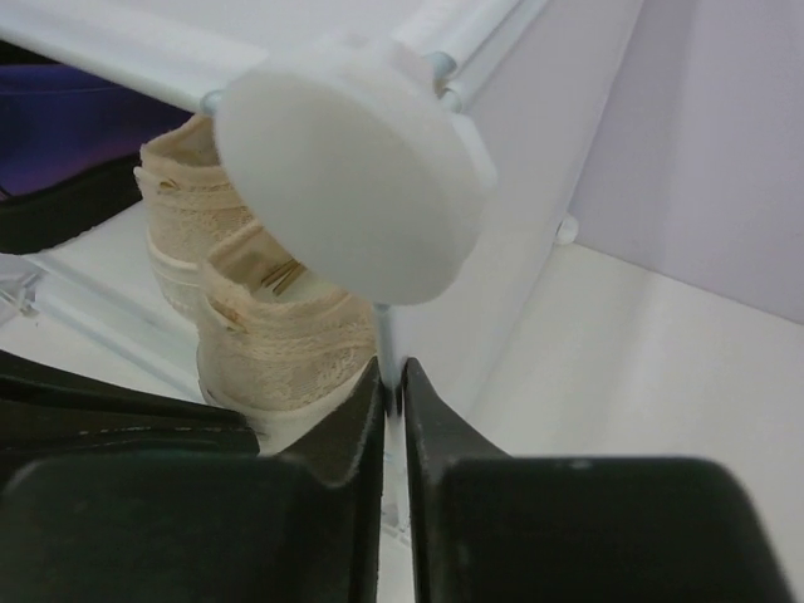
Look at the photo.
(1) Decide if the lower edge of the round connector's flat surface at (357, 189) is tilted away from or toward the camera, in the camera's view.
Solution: Away
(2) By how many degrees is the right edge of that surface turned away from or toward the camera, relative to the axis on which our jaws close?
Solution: 16 degrees toward
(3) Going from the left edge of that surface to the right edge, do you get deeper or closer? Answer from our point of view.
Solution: Closer
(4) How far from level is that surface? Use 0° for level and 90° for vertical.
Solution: 76 degrees
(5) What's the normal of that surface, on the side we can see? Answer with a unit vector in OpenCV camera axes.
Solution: [-0.27, 0.64, -0.72]
